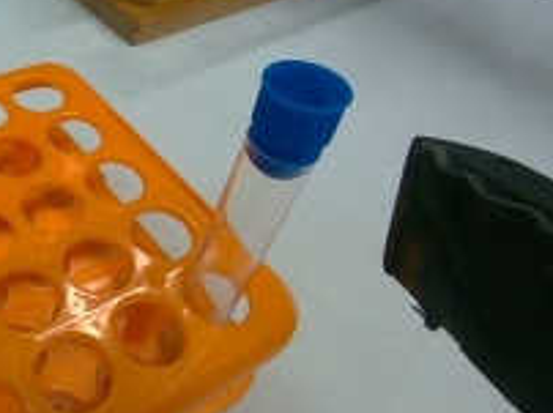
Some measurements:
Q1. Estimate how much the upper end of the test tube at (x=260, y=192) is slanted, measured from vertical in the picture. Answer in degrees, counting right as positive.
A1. 25

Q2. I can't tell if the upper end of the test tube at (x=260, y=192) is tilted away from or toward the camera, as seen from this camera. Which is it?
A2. toward

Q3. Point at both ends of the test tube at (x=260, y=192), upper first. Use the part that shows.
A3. (x=319, y=65) and (x=202, y=316)

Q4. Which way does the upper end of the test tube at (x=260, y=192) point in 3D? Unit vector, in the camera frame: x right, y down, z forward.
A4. x=0.32, y=-0.65, z=-0.69

